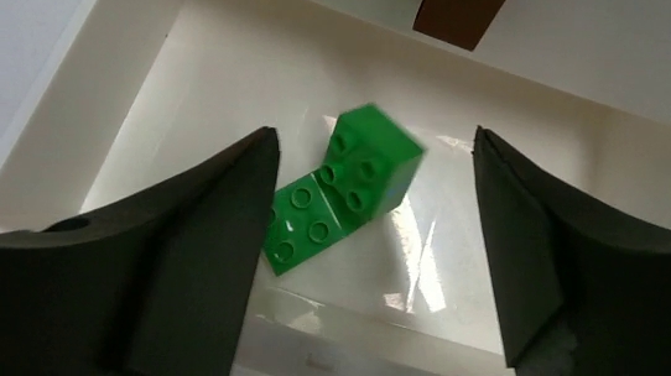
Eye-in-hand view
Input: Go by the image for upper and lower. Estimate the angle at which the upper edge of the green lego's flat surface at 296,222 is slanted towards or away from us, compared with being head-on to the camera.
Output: Away by 5°.
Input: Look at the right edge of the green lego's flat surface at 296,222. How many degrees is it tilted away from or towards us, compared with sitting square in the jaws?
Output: Away by 16°.
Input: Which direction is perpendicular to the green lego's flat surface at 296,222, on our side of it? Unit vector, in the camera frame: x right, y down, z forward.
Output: [0.17, -0.15, -0.97]
